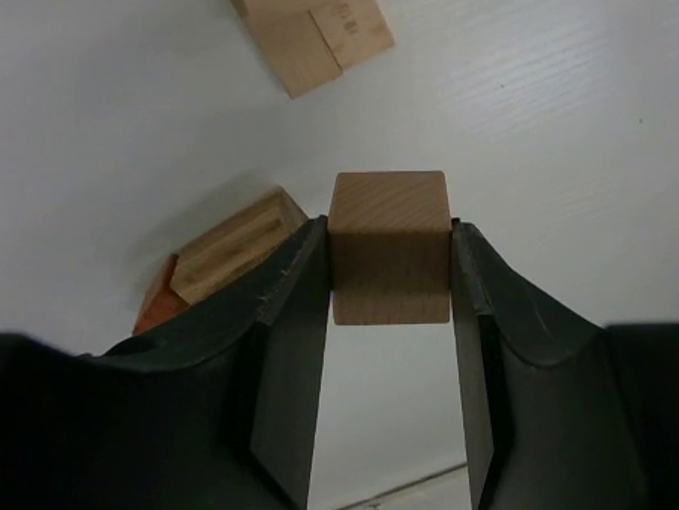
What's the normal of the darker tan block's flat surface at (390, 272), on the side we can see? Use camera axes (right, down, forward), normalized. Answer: (-0.09, 0.59, -0.80)
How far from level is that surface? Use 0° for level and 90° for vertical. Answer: 8 deg
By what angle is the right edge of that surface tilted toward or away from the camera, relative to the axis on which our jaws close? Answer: away by 1 deg
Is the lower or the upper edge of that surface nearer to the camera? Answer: upper
